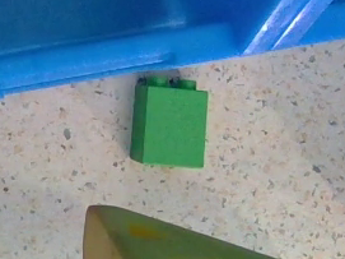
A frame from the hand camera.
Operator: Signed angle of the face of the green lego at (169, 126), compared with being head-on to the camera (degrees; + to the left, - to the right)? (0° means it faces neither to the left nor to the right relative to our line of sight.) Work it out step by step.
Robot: Normal (right, down, forward): x=0.41, y=0.09, z=-0.91
Result: -24
